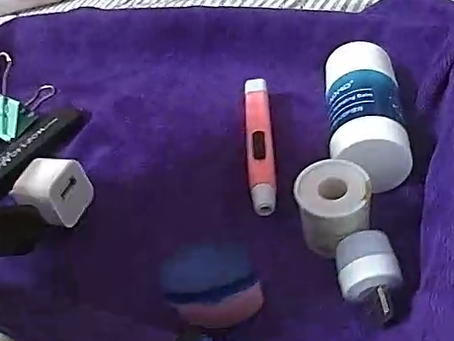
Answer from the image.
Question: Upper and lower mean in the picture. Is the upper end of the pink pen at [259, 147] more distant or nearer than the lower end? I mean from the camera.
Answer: more distant

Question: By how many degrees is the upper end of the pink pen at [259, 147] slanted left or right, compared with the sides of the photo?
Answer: left by 4 deg

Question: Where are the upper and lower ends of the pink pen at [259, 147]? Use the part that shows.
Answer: [254, 79] and [265, 216]

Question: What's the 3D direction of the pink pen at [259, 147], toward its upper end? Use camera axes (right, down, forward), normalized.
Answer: (-0.02, -0.76, 0.65)

